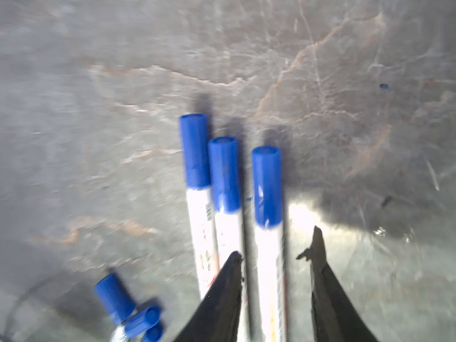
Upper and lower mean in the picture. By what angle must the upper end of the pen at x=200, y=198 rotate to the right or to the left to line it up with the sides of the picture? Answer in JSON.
{"turn": "right", "degrees": 6}
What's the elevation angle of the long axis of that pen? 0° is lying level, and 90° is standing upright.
2 degrees
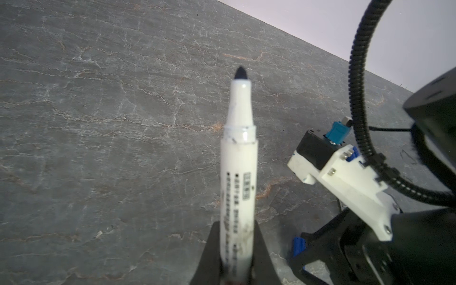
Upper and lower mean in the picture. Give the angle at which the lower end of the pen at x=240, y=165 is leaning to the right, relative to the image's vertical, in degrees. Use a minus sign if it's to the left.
0
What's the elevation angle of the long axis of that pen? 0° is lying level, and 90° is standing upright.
34 degrees
